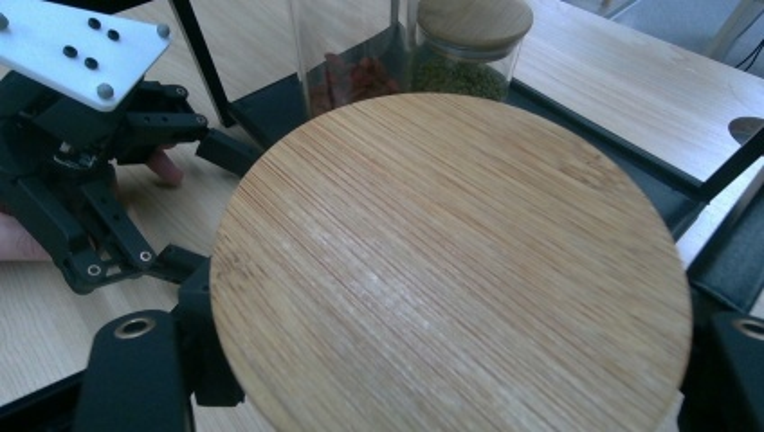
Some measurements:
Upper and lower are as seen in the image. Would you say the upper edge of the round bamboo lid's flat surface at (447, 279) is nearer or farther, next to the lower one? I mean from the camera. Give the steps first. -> Normal (right, down, forward): x=-0.03, y=-0.56, z=-0.83
Result: farther
